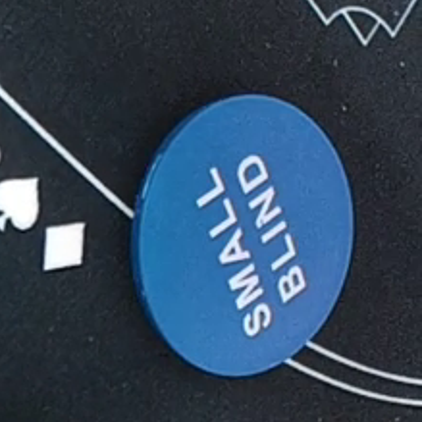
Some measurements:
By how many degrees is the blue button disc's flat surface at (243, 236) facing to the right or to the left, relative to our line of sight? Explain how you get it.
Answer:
Normal (right, down, forward): [0.54, 0.11, -0.83]
Result: 36° right
